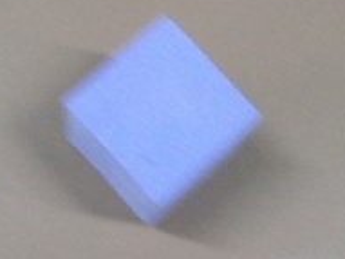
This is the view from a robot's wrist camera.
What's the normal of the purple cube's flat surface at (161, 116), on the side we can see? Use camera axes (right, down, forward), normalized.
[0.10, -0.24, -0.97]
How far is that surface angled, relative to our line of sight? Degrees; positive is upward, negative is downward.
15
